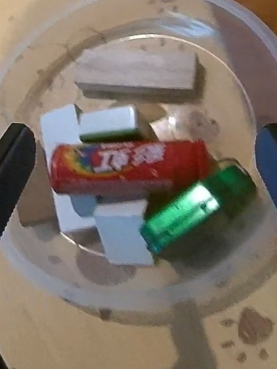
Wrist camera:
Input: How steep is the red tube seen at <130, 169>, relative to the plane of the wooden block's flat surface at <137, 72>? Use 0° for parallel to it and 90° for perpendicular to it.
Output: 11 degrees
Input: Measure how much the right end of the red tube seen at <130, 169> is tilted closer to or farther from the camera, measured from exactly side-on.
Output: 6 degrees closer
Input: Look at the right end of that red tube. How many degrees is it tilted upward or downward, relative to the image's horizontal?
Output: 2 degrees up
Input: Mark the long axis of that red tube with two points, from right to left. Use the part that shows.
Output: <210, 164> and <49, 169>
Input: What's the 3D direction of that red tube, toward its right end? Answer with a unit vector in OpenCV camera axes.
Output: (1.00, -0.04, -0.08)
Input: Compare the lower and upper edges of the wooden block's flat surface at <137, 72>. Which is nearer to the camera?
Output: lower
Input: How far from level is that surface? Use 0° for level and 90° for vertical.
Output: 1 degree
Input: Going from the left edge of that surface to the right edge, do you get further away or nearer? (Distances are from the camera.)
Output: nearer
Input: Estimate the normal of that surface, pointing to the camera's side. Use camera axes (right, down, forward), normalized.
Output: (-0.28, -0.20, -0.94)
